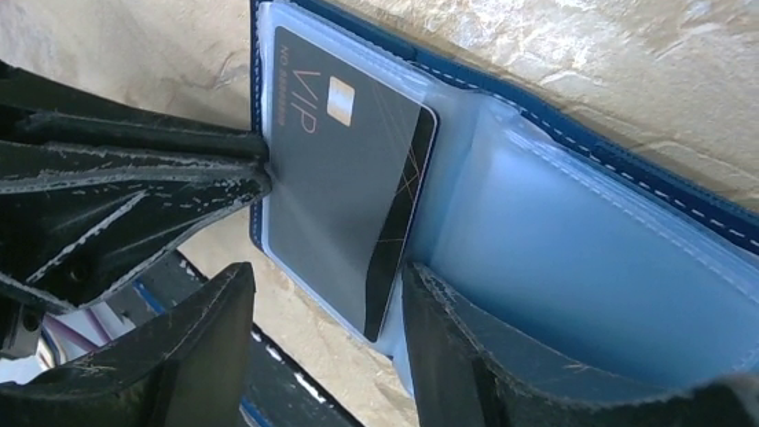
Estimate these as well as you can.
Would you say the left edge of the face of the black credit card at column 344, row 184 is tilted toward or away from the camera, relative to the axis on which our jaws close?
Away.
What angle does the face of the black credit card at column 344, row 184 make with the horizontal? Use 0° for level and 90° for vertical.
1°.
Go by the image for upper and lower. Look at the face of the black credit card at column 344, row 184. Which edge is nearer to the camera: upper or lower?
Upper.
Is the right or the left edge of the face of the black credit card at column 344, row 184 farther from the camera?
Left.
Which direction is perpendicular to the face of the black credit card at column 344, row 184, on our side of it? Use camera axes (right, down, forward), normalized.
(-0.67, 0.39, -0.64)
